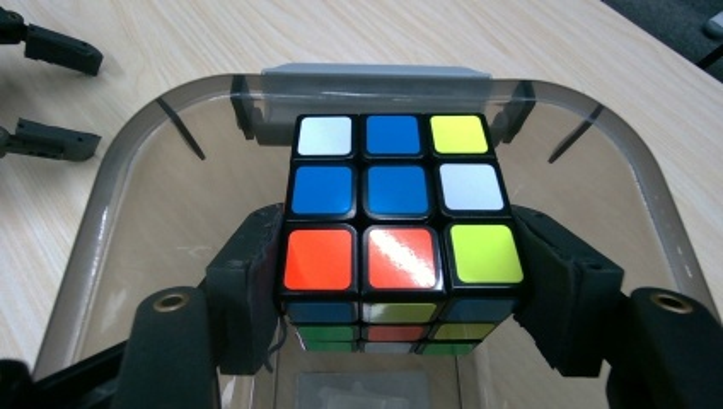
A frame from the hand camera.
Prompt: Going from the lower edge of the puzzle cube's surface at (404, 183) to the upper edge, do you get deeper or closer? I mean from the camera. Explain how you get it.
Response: Normal (right, down, forward): (-0.01, -0.50, -0.87)
Result: Deeper

